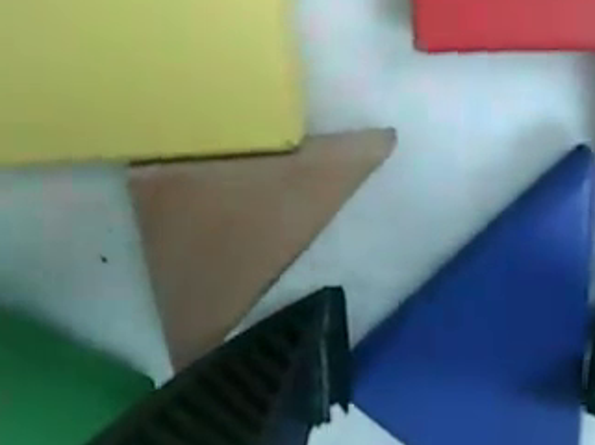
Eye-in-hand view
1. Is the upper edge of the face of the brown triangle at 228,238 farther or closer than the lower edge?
closer
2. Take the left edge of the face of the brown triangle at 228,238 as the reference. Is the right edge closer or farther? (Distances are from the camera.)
closer
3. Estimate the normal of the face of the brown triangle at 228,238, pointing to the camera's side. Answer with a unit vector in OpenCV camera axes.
(-0.08, 0.48, -0.87)
